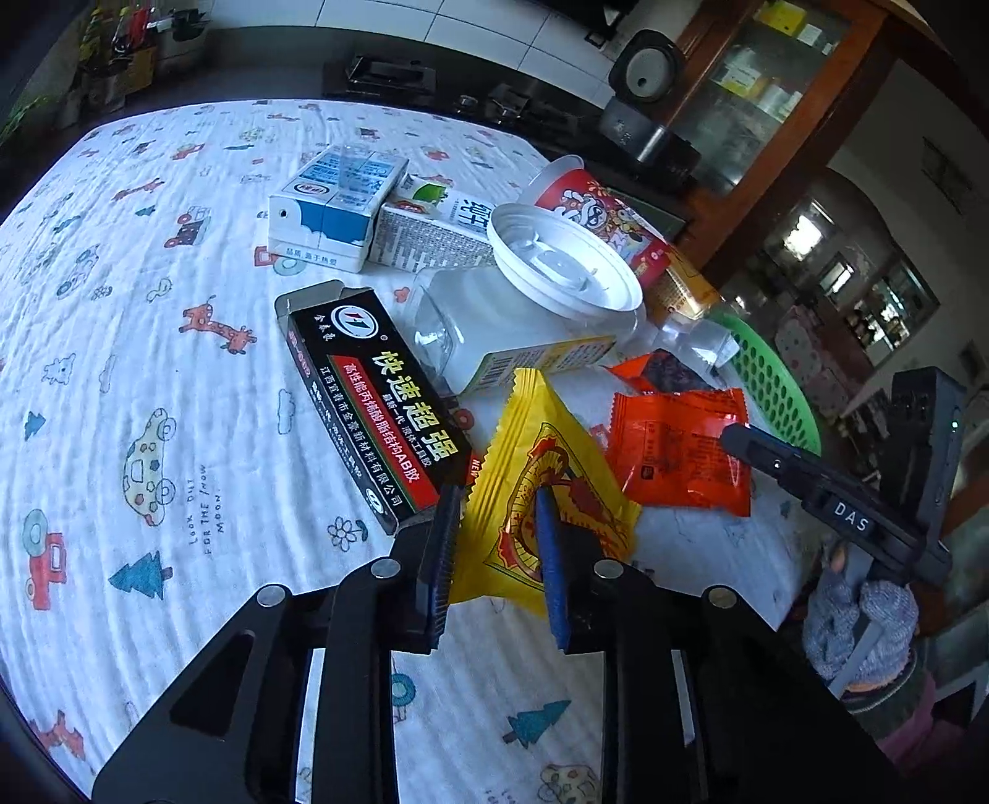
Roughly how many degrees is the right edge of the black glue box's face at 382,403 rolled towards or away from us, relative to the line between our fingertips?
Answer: away by 22 deg
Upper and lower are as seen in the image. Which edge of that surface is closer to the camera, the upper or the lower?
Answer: lower
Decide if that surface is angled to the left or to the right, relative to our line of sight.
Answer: right
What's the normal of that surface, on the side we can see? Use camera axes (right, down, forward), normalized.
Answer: (0.38, -0.54, -0.75)
